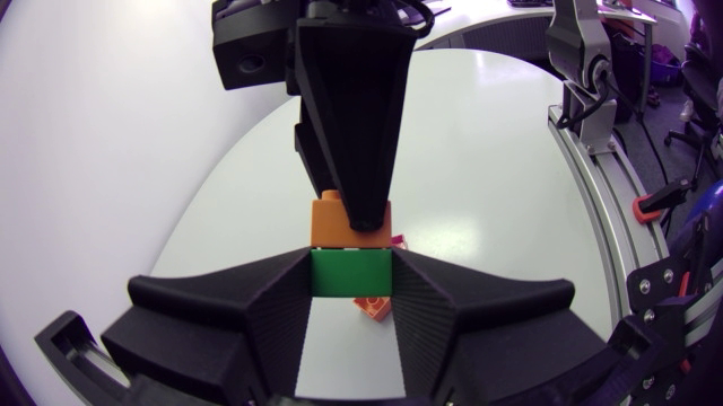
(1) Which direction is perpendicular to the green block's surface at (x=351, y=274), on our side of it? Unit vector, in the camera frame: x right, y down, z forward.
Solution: x=0.03, y=-0.15, z=-0.99
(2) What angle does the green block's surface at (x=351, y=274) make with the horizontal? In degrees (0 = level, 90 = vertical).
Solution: 40°
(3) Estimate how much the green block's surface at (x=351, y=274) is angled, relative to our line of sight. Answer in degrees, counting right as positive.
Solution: 0
